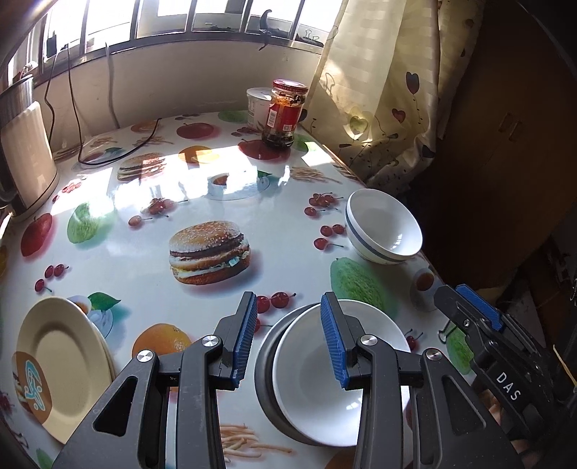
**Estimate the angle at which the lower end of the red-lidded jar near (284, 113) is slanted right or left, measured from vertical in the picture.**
left by 16 degrees

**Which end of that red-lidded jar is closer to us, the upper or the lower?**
upper

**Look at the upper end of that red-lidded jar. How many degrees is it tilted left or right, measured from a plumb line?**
right by 1 degree

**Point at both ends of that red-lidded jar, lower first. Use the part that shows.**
(275, 147) and (293, 81)

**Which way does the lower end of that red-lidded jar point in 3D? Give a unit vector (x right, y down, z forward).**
(-0.25, 0.65, 0.72)

